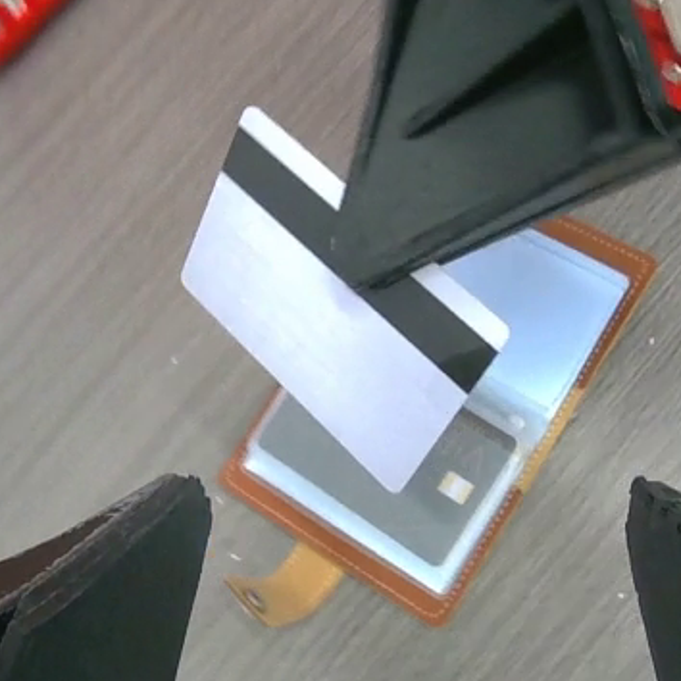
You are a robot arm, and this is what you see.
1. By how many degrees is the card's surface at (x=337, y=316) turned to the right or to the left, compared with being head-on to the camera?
to the left by 41°
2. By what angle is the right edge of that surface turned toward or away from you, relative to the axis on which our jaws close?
toward me by 34°
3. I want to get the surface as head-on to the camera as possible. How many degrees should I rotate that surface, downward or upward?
turn it upward by 8°
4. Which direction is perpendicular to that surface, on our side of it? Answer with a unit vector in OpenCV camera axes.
(-0.65, 0.13, -0.75)
